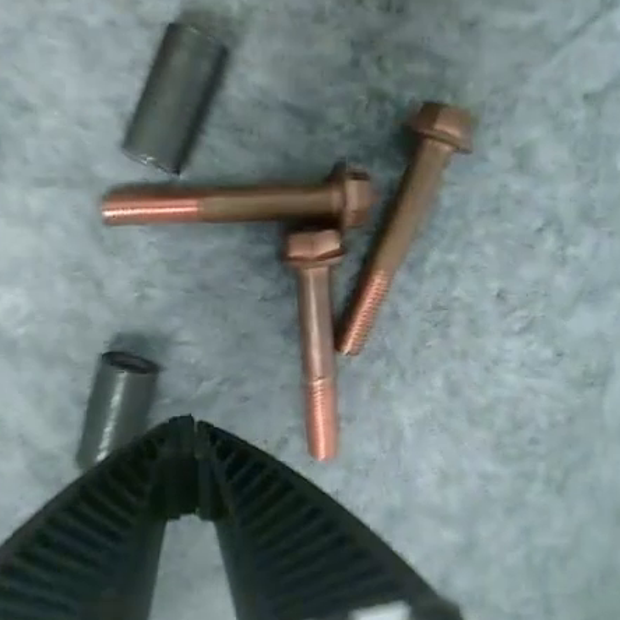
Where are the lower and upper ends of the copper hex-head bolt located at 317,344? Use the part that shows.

324,460 and 311,231

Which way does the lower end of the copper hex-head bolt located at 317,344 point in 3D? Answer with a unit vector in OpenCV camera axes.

x=0.06, y=0.94, z=0.34

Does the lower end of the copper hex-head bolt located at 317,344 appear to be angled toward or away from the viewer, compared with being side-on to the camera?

away from the viewer

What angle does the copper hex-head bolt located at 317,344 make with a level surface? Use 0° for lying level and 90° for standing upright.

5 degrees

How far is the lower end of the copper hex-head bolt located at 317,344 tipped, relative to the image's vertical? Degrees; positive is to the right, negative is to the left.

3

